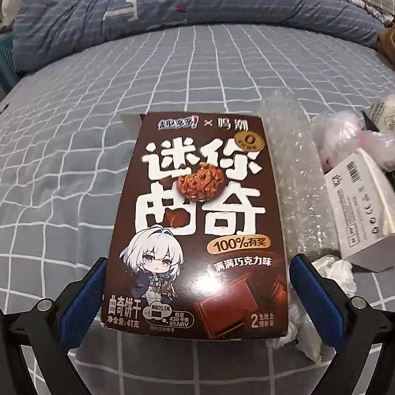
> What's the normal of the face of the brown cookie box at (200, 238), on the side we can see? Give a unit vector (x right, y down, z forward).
(-0.02, -0.51, -0.86)
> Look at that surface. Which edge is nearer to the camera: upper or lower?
the lower edge
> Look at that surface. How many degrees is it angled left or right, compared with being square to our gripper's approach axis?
left by 1°
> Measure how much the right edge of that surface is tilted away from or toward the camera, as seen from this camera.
0°
